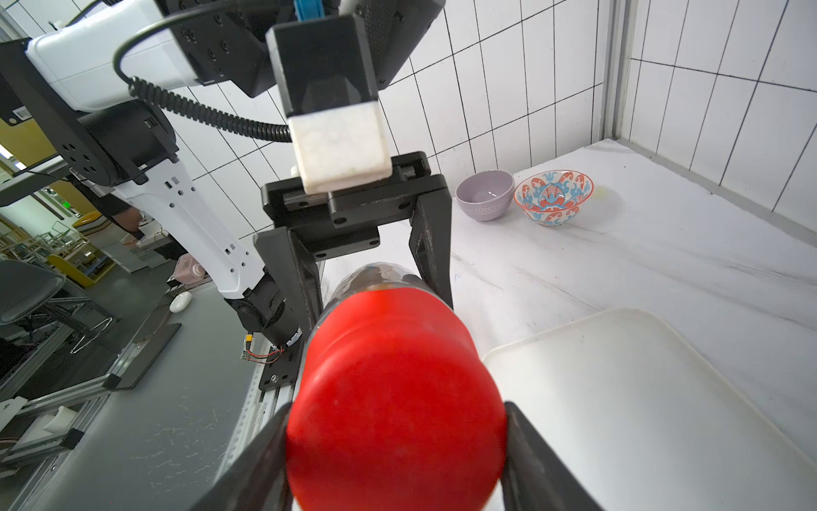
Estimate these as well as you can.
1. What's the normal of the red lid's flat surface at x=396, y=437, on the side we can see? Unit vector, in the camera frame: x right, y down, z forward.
[0.14, 0.11, -0.98]
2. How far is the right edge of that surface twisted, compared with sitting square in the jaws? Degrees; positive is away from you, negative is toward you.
6
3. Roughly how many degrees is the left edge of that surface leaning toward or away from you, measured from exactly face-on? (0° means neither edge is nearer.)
7° toward.
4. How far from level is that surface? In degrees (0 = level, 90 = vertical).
62°.
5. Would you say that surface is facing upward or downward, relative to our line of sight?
Down.
